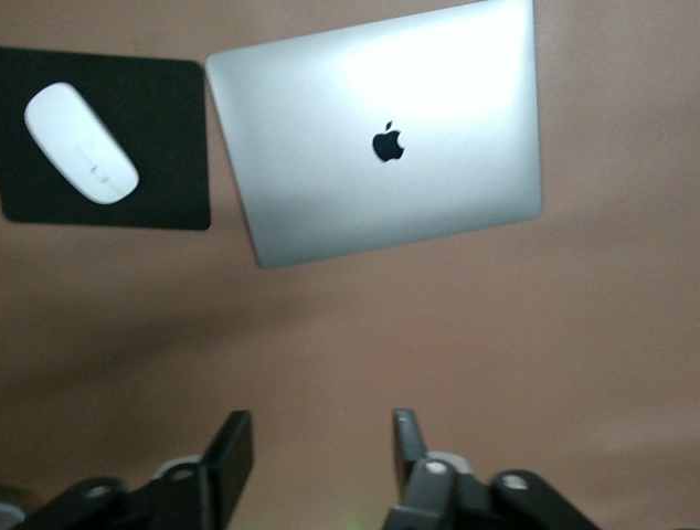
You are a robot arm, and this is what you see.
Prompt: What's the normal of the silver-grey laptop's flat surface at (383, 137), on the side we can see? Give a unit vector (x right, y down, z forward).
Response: x=0.05, y=0.31, z=-0.95

